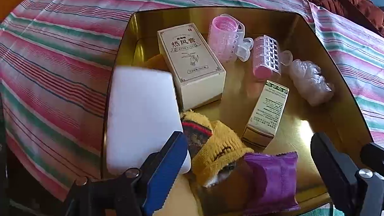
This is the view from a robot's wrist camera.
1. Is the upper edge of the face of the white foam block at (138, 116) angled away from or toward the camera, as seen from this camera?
Away
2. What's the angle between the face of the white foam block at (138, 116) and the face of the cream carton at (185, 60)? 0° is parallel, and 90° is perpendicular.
12°
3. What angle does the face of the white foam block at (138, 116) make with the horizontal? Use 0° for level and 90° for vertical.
14°
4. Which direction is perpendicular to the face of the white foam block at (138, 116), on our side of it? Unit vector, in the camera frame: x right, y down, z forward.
x=0.13, y=-0.64, z=-0.76
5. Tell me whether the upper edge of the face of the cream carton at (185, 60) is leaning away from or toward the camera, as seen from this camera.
Away
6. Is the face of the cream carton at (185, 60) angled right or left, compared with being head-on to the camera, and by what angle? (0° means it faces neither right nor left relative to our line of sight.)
2° left
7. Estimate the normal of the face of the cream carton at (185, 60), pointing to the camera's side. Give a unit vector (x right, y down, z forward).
x=-0.02, y=-0.51, z=-0.86
